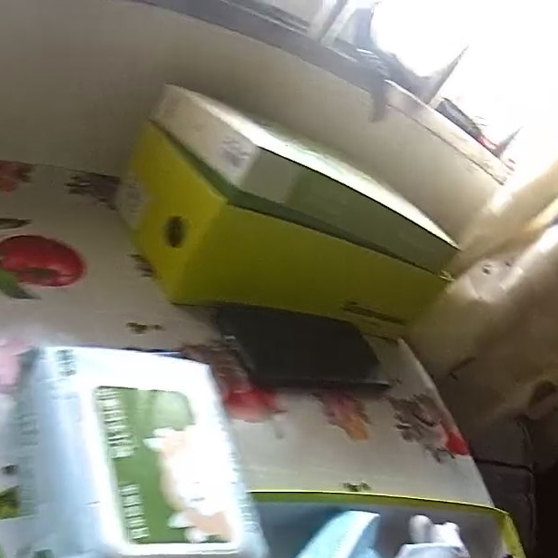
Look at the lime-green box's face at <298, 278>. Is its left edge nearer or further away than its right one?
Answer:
nearer
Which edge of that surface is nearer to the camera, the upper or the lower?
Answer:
upper
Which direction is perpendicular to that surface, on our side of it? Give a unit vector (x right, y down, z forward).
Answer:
x=0.41, y=0.66, z=-0.63
